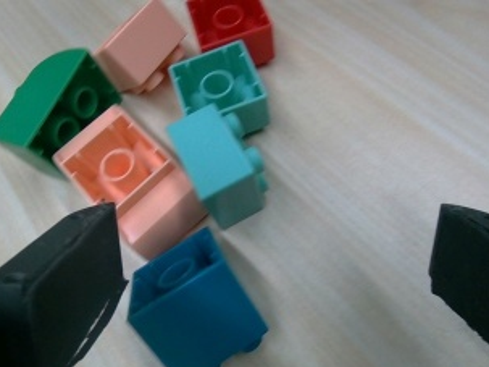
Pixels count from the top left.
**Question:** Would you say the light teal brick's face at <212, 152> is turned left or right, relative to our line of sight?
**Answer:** left

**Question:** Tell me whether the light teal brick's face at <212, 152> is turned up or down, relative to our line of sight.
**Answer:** up

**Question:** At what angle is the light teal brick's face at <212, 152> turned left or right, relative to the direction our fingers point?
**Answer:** 11° left

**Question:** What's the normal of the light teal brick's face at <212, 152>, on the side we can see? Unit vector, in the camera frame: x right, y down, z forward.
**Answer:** (-0.14, -0.42, -0.90)

